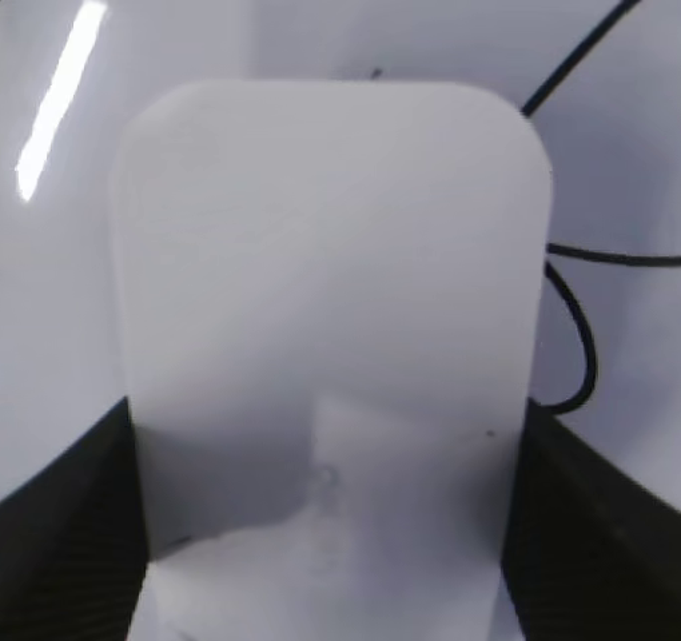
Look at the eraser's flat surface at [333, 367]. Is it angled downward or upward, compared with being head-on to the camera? down
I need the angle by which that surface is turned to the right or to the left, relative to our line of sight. 1 degree left
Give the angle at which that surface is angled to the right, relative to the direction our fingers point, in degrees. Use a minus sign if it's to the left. -3
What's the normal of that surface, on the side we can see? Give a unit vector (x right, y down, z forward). x=-0.01, y=0.33, z=-0.94
